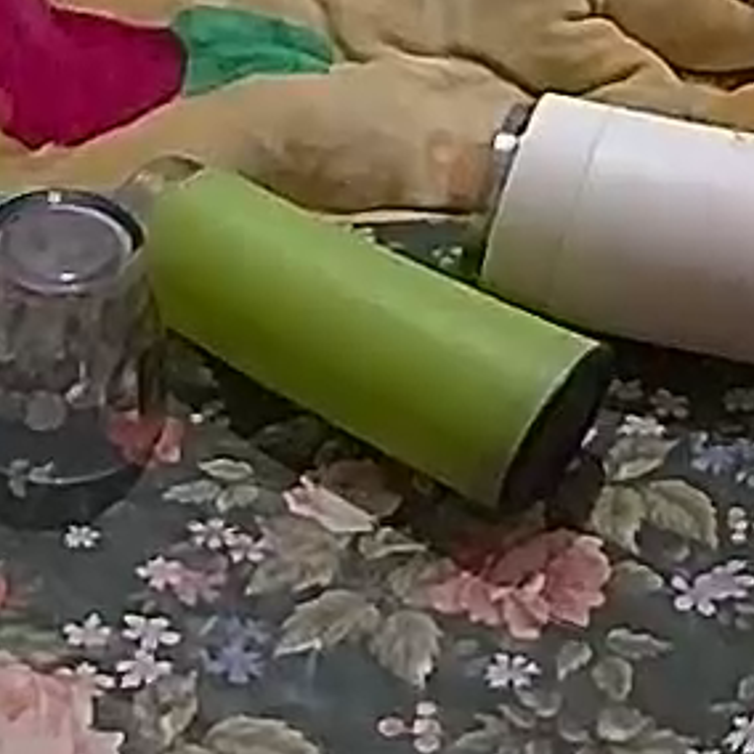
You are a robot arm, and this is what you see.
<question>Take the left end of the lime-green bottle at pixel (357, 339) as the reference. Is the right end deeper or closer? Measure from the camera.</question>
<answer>Closer</answer>
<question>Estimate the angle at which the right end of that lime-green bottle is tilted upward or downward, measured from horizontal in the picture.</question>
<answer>30 degrees down</answer>
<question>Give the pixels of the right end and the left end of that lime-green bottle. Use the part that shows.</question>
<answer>(571, 457) and (148, 210)</answer>
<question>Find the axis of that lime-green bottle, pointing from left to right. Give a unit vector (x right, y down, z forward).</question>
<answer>(0.79, 0.51, -0.34)</answer>
